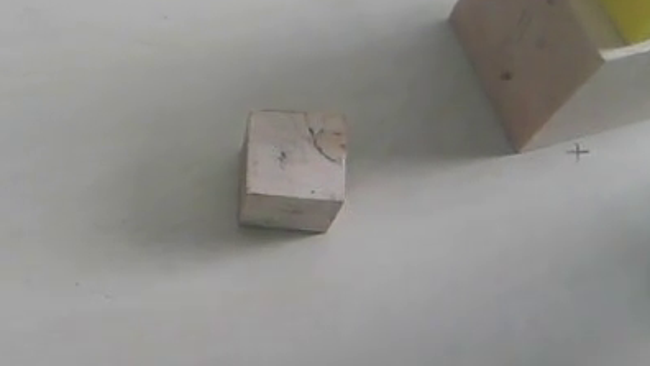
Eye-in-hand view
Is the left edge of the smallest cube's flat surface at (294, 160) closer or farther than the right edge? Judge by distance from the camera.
Closer.
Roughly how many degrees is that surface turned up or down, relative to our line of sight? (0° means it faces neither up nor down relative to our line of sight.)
25 degrees up.
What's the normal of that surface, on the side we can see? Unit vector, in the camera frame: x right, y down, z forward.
(0.18, -0.39, -0.90)
